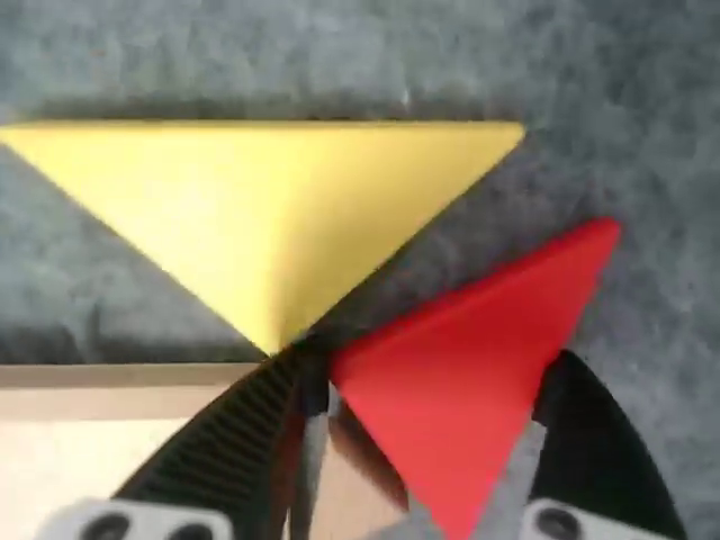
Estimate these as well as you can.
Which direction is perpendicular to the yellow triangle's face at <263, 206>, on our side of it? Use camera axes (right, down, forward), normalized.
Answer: [0.00, 0.41, -0.91]
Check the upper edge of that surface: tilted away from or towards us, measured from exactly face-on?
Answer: Towards us.
